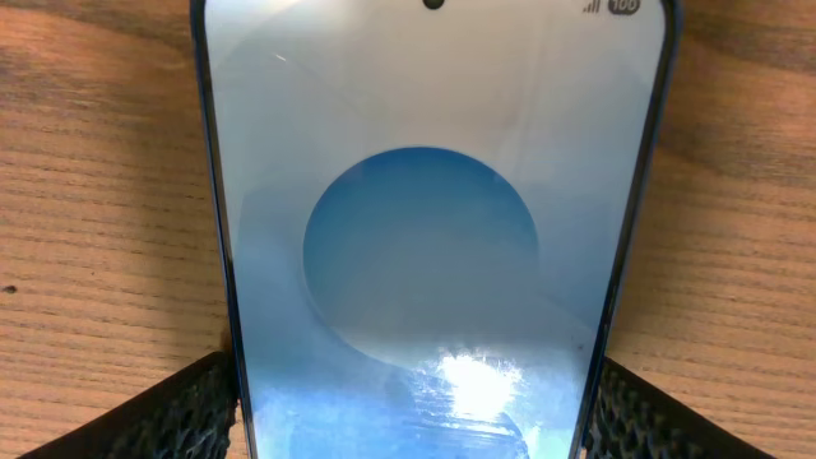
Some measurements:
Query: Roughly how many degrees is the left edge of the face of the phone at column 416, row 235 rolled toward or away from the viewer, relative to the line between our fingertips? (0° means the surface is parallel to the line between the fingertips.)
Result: 1 degree away from the viewer
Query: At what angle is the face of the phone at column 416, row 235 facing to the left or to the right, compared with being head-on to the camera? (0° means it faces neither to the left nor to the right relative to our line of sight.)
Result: 0 degrees
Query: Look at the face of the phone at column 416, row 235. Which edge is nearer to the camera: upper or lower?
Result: the upper edge
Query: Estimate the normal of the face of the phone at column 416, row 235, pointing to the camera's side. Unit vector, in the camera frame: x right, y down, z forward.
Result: [-0.02, 0.32, -0.95]
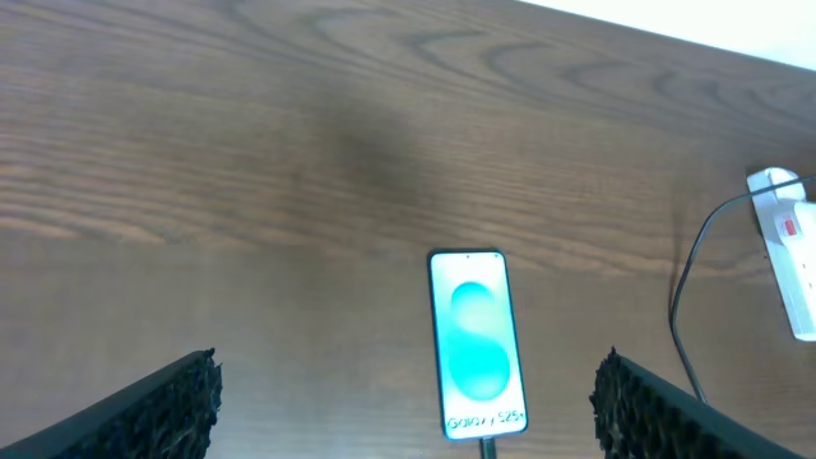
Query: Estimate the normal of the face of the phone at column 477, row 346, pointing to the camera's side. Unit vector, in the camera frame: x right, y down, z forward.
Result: [0.21, -0.31, -0.93]
